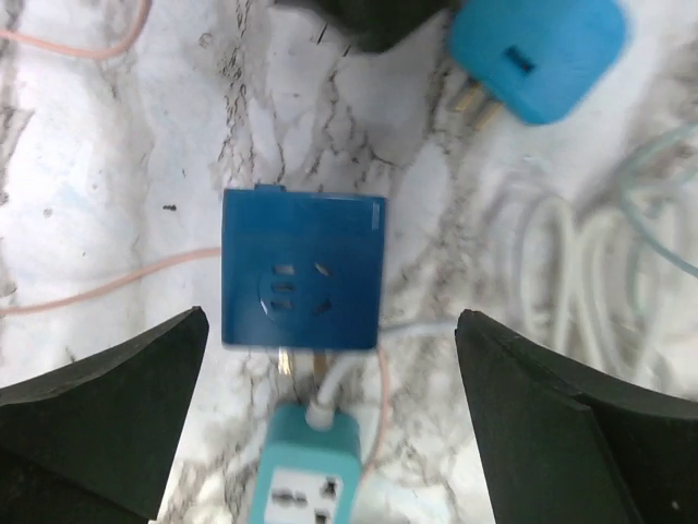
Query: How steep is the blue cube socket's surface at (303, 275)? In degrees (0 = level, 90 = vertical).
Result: 3 degrees
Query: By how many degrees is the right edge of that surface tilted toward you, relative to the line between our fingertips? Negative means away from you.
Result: -1
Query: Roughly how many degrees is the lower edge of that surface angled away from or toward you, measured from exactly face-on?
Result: 12 degrees away
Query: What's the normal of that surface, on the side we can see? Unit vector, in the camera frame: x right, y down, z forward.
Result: [0.00, 0.17, -0.99]
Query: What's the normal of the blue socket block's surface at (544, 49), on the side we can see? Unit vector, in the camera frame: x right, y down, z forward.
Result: [-0.02, 0.25, -0.97]
